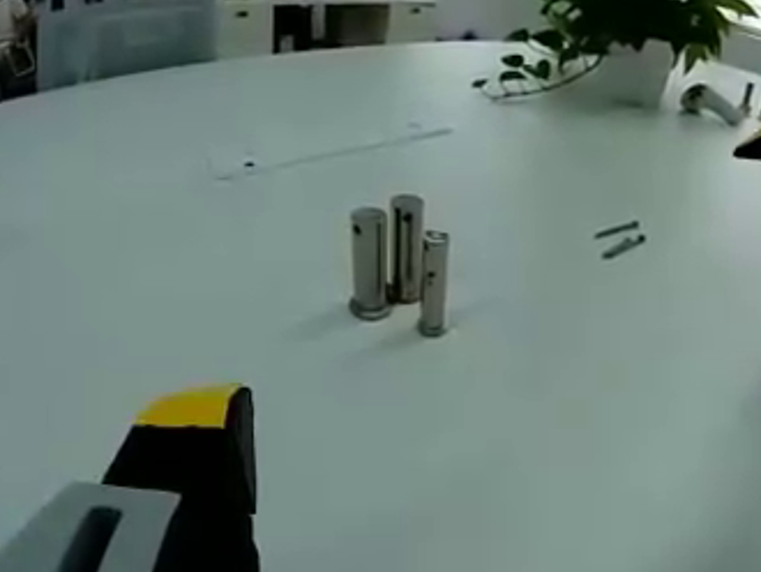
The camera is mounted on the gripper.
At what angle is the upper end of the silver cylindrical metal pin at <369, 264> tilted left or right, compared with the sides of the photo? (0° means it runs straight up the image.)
2° left
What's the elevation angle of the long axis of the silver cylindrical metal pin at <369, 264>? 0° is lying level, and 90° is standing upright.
89°
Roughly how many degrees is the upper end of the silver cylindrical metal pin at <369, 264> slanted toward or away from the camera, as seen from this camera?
34° toward
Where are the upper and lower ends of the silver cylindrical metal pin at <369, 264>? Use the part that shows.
<368, 208> and <371, 319>
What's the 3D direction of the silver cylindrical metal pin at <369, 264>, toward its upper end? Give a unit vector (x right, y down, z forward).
x=-0.01, y=-0.81, z=-0.59
